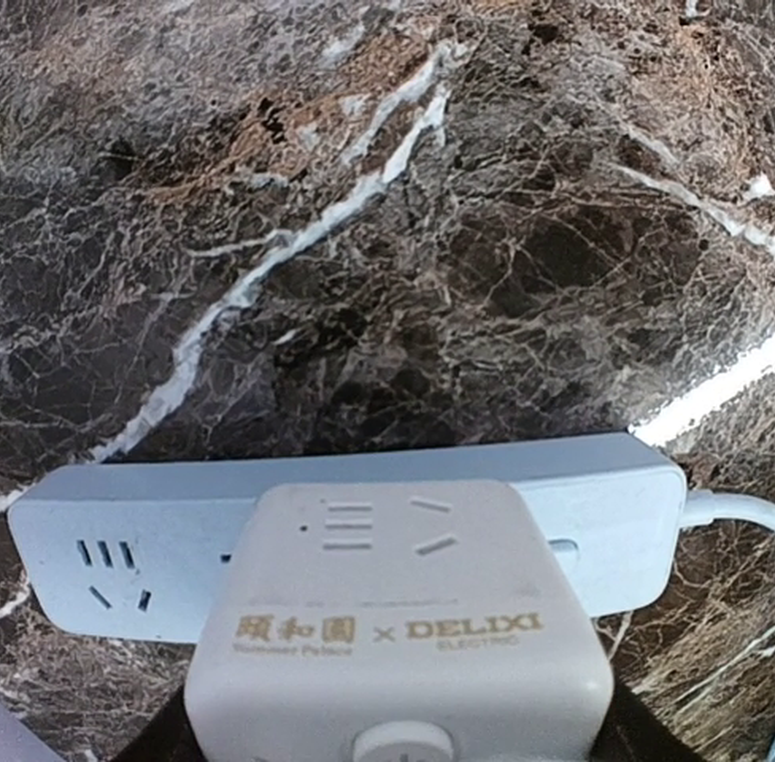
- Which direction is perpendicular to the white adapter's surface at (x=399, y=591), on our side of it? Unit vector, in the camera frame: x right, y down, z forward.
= x=0.00, y=-0.96, z=-0.28
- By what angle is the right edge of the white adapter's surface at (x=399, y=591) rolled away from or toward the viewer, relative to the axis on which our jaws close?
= away from the viewer by 1 degree
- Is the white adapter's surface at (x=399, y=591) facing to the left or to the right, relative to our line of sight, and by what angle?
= 0 degrees
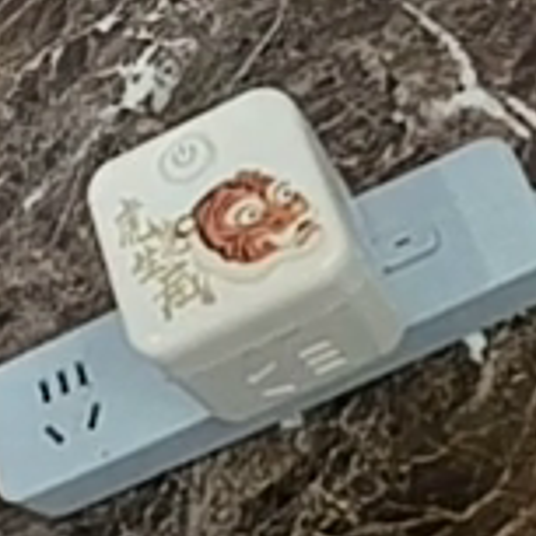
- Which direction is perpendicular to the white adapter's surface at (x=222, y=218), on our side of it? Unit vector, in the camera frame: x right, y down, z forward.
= x=-0.33, y=-0.39, z=-0.86
